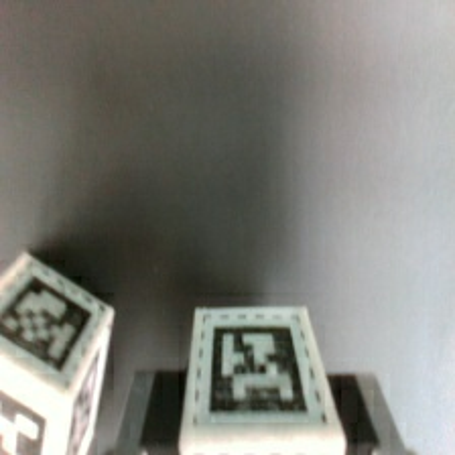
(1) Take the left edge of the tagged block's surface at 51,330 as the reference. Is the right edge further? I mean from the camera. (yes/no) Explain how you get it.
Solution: Normal (right, down, forward): [0.38, -0.87, -0.31]
Result: yes
